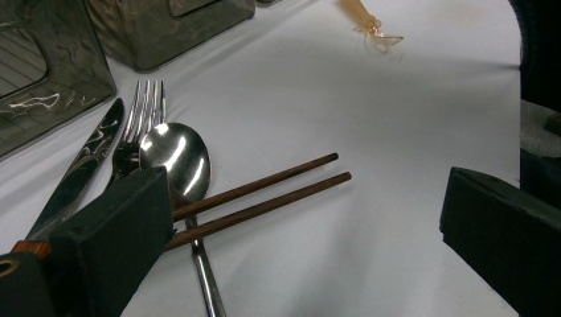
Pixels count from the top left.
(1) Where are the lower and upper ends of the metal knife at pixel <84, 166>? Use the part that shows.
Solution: <37, 242> and <125, 101>
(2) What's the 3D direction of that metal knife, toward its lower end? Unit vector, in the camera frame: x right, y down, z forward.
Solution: (0.00, 0.73, -0.68)
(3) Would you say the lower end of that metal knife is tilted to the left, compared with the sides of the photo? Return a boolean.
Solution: true
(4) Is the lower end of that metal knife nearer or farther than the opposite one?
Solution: nearer
